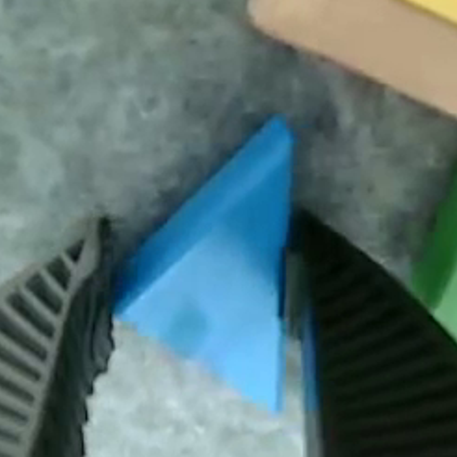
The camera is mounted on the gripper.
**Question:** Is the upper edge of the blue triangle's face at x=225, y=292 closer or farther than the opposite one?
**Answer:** closer

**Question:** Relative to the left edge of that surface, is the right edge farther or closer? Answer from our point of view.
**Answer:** farther

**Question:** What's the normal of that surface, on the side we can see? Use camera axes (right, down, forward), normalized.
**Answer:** (0.12, 0.59, -0.80)

